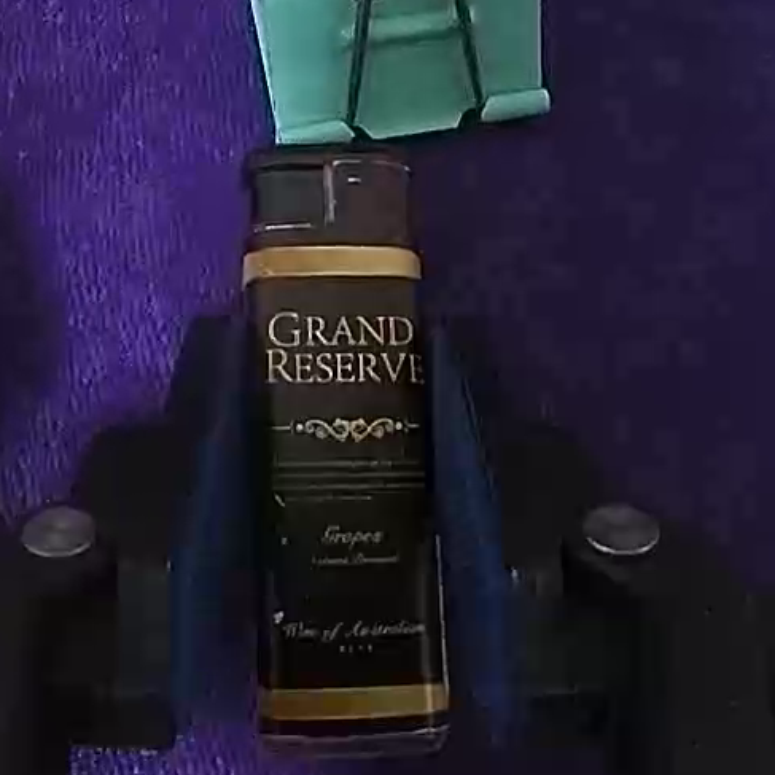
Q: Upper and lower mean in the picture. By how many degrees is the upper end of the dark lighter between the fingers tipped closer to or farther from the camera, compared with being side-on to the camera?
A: farther by 7 degrees
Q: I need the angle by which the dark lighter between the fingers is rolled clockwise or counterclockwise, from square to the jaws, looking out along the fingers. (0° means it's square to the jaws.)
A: CCW by 4 degrees
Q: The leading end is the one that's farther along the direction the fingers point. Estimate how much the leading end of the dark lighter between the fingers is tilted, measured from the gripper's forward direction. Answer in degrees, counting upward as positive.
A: 48
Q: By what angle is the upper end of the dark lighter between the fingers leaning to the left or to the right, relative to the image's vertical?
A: left by 3 degrees
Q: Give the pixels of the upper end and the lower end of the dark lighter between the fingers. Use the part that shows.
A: 322,146 and 355,753
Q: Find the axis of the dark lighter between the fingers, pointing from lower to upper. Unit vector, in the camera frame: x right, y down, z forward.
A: (-0.07, -0.98, 0.17)
